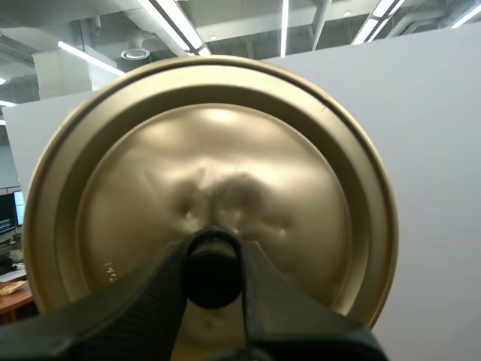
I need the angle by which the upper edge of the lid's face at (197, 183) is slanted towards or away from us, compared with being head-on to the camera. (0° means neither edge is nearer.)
2° away
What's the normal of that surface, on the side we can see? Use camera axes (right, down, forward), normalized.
[0.07, -0.04, -1.00]
